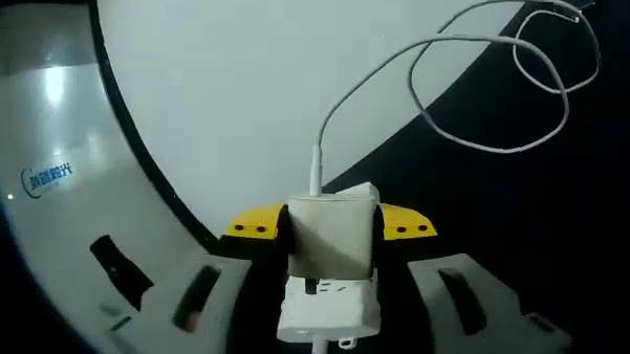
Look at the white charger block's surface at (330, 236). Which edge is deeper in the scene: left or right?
the left edge
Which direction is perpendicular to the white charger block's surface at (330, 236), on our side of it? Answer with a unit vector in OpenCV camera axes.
x=-0.20, y=0.02, z=-0.98
